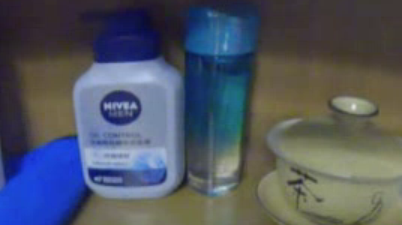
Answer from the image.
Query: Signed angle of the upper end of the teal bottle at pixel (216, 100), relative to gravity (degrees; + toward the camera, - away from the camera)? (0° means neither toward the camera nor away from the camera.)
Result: 6
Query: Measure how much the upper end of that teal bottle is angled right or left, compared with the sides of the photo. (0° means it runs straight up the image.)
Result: right by 3 degrees
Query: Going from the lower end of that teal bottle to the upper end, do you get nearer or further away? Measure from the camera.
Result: nearer
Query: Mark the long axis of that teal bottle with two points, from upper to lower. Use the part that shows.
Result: (222, 7) and (214, 195)
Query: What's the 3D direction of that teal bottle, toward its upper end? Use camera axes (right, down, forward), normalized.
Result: (0.00, -0.90, -0.43)
